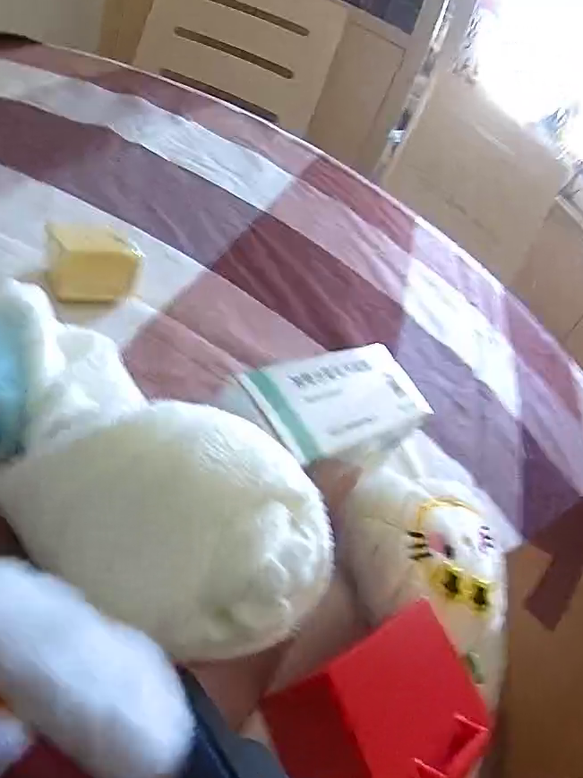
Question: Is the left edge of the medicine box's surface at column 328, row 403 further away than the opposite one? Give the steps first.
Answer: Normal (right, down, forward): x=0.48, y=-0.63, z=-0.61
Result: no

